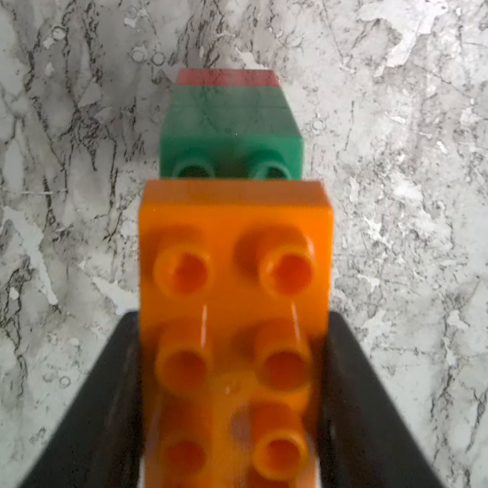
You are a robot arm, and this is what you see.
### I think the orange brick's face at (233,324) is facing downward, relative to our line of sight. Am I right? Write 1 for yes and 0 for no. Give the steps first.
Normal (right, down, forward): [0.07, 0.45, -0.89]
Result: 1

